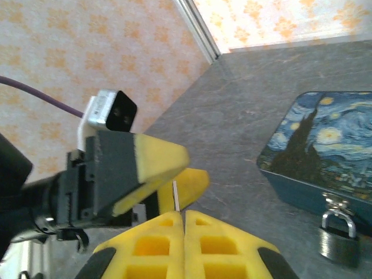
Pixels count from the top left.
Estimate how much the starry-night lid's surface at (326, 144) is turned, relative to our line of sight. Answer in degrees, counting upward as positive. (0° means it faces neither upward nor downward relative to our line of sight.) 40
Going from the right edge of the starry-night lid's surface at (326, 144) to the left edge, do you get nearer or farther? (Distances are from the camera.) Farther.
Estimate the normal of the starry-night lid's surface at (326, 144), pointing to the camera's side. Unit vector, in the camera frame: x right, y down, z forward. x=-0.54, y=-0.65, z=-0.54
